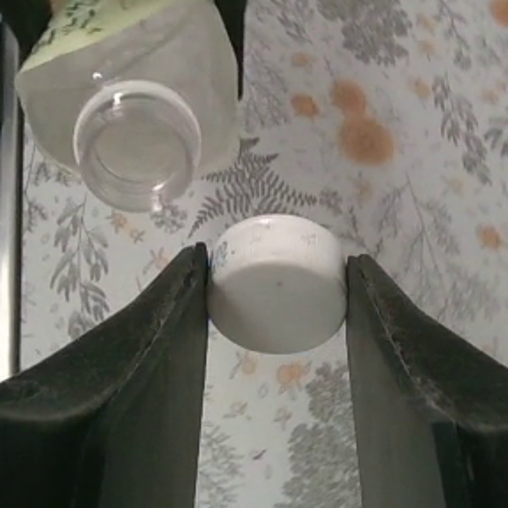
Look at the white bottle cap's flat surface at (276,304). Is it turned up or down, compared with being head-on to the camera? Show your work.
Normal (right, down, forward): x=-0.02, y=0.59, z=-0.81
Result: down
